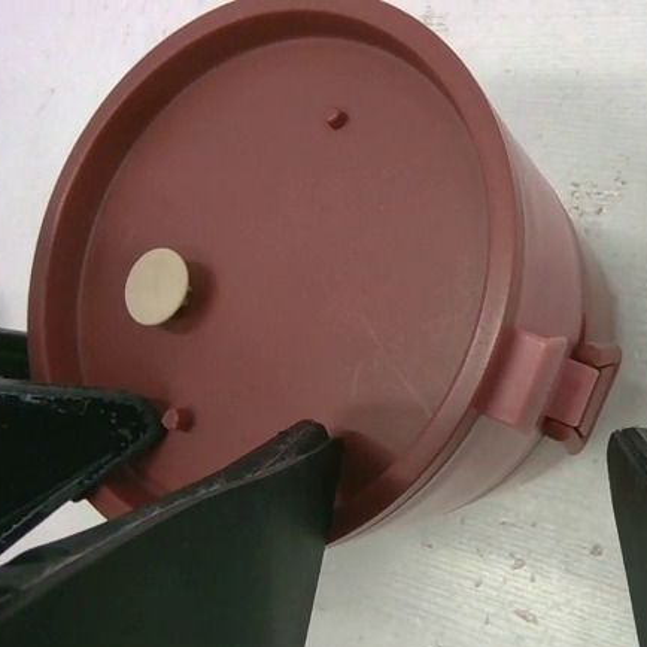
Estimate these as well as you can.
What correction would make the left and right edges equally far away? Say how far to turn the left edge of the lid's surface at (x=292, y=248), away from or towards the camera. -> Turn it 37° towards the camera
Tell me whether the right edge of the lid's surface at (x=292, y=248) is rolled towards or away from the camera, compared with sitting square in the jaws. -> Towards
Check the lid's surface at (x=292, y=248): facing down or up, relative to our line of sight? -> Up
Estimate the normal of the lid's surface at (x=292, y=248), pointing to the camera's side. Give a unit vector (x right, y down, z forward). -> x=-0.55, y=-0.17, z=-0.82
